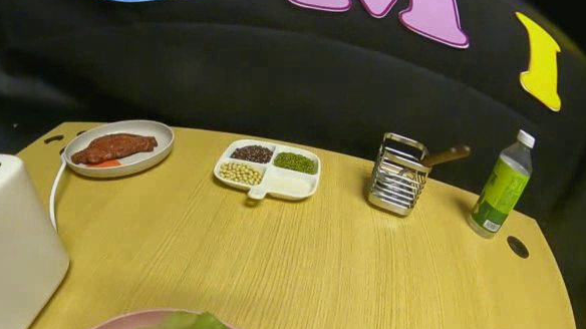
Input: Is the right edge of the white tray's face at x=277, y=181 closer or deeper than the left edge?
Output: Deeper.
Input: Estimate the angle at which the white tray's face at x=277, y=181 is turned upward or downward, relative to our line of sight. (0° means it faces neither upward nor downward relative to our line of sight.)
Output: Upward by 56 deg.
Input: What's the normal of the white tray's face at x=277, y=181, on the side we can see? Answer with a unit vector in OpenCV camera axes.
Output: [0.17, -0.85, -0.50]
